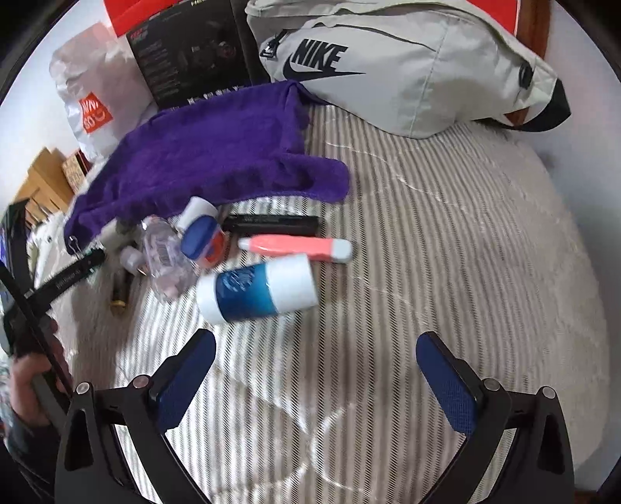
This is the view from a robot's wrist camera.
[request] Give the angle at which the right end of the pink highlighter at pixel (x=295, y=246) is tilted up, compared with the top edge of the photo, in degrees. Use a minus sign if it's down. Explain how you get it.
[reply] Ends: right (x=352, y=252); left (x=238, y=241)
Result: -5
